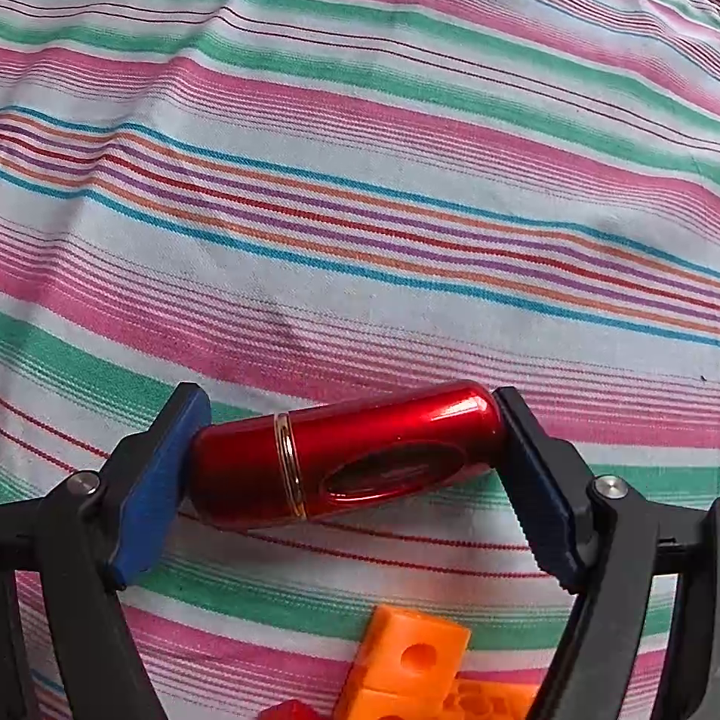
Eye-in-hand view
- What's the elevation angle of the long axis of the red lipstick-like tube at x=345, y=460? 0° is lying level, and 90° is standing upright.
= 2°
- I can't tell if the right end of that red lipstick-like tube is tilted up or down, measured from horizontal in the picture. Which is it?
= up
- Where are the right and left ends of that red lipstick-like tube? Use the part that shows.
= x=500, y=415 and x=187, y=489
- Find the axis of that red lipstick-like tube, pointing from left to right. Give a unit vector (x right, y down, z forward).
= [0.97, -0.23, 0.11]
